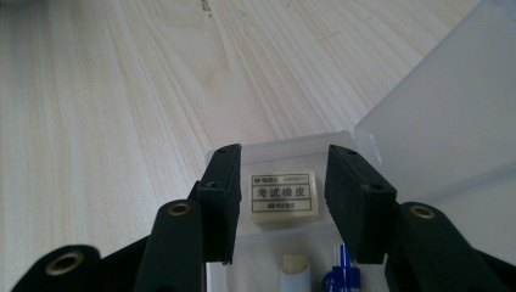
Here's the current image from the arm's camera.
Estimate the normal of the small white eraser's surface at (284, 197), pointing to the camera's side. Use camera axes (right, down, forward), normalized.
(-0.08, -0.39, -0.92)

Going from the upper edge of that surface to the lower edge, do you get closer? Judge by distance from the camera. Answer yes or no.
Yes.

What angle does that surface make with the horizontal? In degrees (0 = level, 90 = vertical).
2°.

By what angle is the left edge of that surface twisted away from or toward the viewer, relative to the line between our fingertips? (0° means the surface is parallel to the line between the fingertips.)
Away by 5°.

